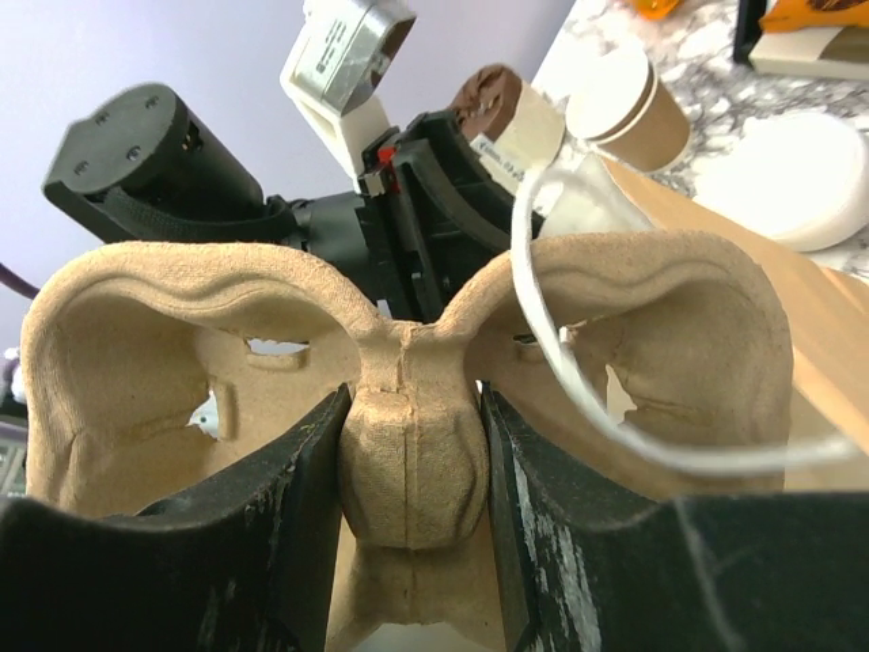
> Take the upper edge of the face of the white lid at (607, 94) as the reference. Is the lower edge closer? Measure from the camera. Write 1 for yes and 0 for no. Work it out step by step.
Normal (right, down, forward): x=-0.79, y=-0.28, z=-0.55
Result: 1
